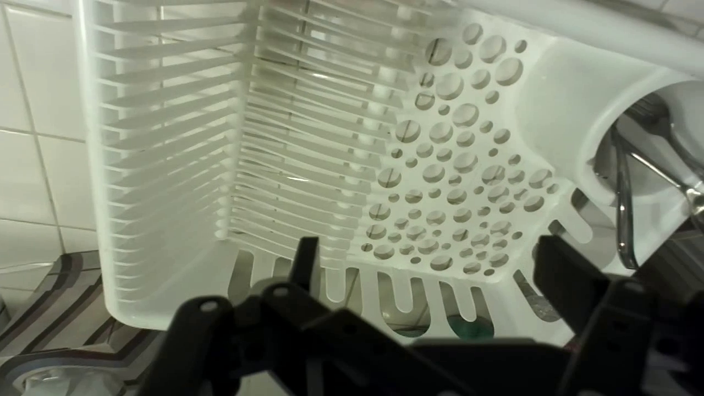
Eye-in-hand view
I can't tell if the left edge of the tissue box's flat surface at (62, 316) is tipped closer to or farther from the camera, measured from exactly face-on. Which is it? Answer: farther from the camera
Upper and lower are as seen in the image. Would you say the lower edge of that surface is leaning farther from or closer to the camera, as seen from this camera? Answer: closer to the camera
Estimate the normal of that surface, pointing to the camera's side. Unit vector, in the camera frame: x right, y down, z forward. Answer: [-0.09, -0.79, -0.61]
